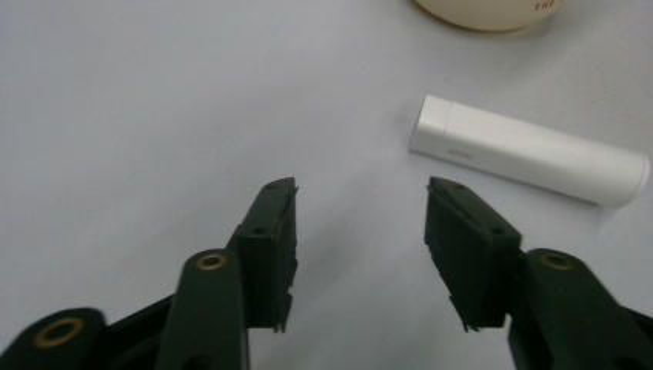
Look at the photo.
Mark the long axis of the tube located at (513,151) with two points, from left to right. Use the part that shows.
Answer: (415,123) and (643,188)
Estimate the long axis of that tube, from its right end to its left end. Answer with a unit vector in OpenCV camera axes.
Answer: [-0.95, -0.30, 0.12]
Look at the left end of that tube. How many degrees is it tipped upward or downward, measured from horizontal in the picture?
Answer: 16° upward
